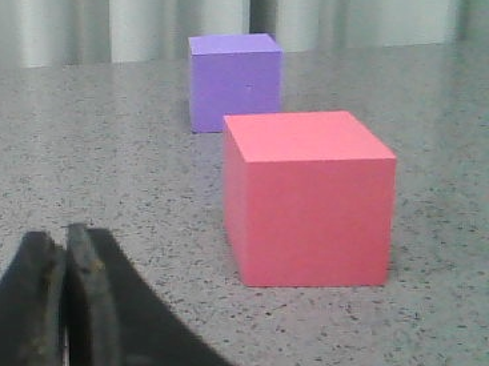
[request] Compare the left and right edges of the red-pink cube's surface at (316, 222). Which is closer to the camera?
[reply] The left edge
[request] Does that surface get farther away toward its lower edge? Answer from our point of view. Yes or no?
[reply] Yes
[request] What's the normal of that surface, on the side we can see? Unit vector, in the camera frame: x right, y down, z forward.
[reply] (0.14, 0.42, -0.90)
